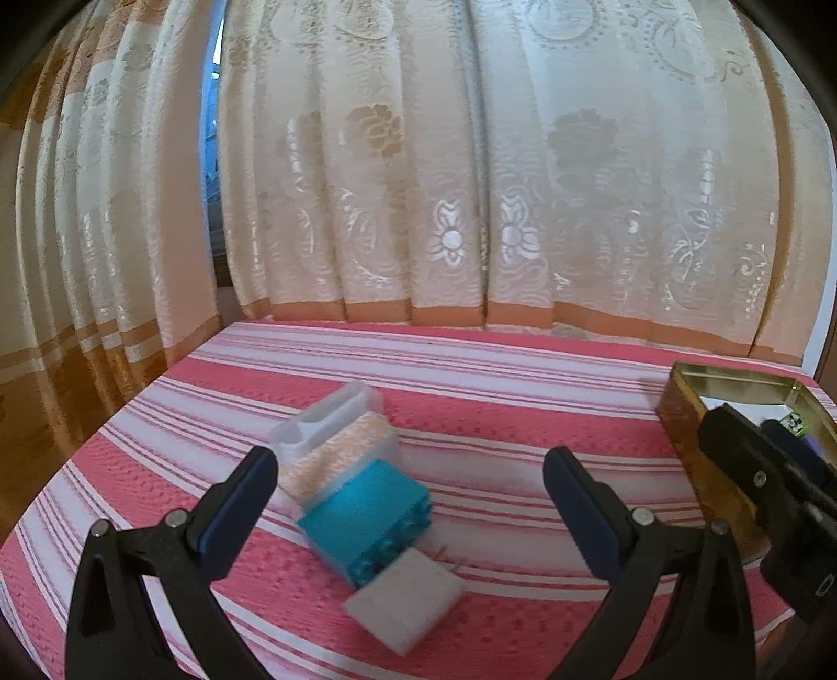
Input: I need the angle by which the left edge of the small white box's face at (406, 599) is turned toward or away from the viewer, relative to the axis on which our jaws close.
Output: away by 1 degree
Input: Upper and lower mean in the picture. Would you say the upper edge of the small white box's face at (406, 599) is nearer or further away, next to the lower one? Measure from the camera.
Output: further away
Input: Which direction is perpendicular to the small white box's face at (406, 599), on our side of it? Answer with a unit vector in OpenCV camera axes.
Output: (0.01, -0.89, -0.45)
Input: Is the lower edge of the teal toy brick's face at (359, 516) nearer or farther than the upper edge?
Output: nearer
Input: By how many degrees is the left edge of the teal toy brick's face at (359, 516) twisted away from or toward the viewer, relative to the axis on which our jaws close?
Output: 0 degrees
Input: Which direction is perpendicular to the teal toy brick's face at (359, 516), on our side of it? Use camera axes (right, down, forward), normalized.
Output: (0.02, -0.88, -0.47)
